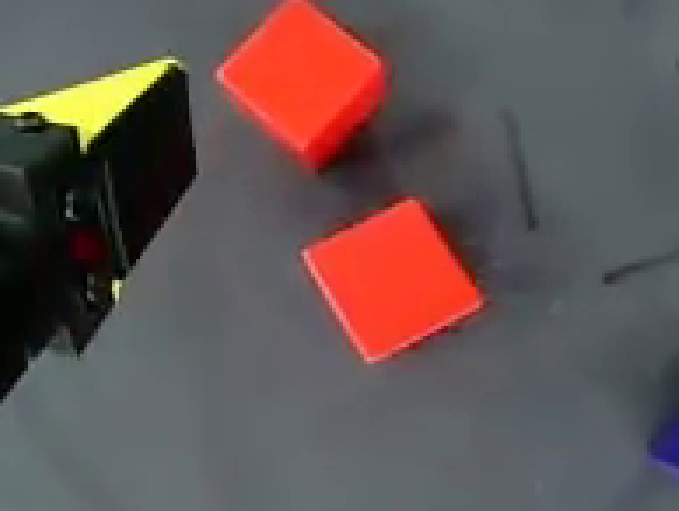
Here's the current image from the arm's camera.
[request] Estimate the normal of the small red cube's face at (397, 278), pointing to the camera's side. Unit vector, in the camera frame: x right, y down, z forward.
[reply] [-0.07, -0.10, -0.99]
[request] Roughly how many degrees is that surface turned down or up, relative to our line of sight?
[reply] up by 4°
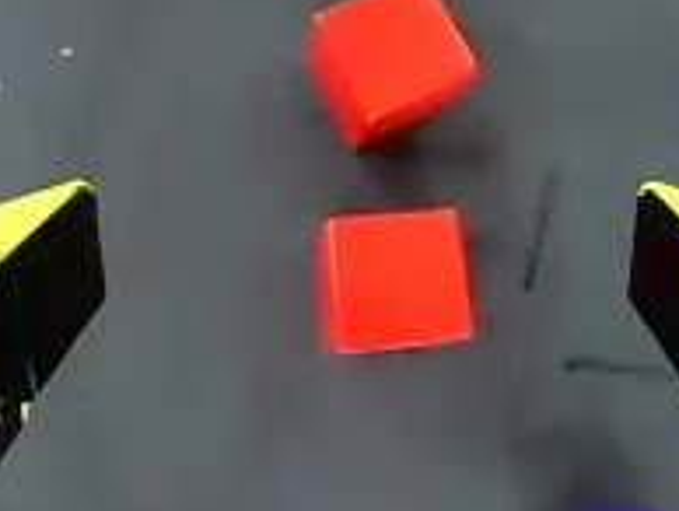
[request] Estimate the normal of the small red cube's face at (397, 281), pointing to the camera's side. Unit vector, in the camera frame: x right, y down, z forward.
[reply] [0.12, -0.10, -0.99]
